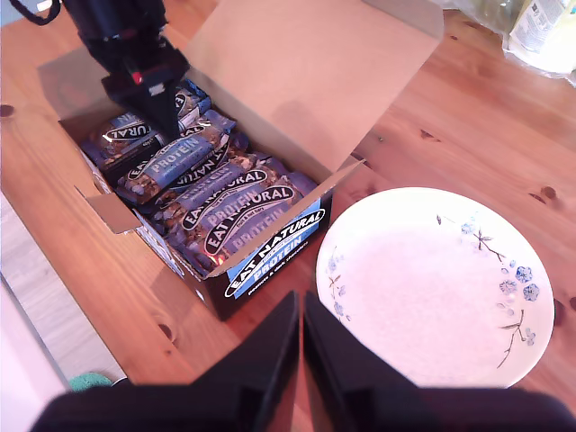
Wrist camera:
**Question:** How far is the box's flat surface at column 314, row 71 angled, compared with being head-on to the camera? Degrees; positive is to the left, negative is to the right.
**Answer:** 22

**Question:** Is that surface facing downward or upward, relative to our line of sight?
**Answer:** Up

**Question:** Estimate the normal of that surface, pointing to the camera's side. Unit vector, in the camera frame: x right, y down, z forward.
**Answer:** (-0.38, -0.18, -0.91)

